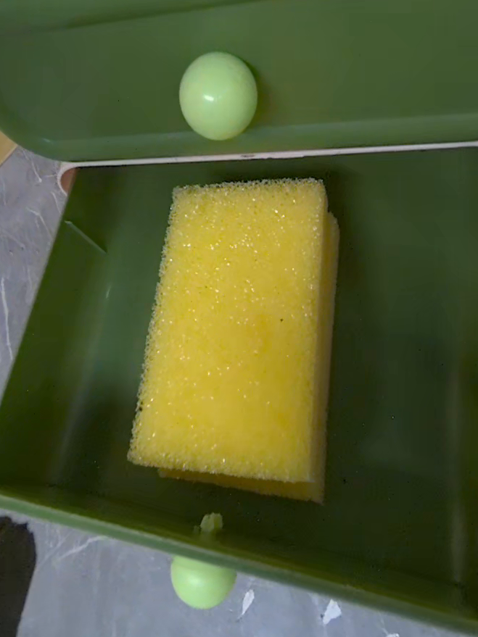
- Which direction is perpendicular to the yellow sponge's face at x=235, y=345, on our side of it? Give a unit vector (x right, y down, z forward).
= x=-0.24, y=-0.30, z=-0.92
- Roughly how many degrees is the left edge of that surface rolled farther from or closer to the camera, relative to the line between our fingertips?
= 14° farther from the camera
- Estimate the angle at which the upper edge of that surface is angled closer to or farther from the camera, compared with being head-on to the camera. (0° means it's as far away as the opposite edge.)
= 15° farther from the camera
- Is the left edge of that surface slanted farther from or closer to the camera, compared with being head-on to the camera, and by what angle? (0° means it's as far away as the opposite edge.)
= 15° farther from the camera
